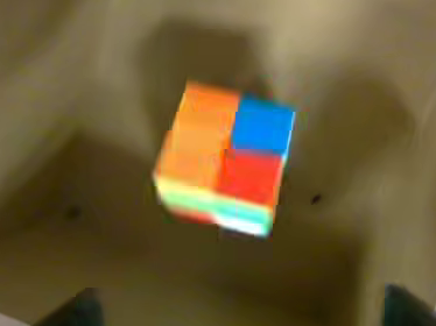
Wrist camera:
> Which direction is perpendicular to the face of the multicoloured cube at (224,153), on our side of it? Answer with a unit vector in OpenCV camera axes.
(-0.05, -0.27, -0.96)
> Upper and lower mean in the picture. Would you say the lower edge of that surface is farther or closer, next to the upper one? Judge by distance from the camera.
closer
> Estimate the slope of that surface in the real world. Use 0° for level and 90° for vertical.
27°
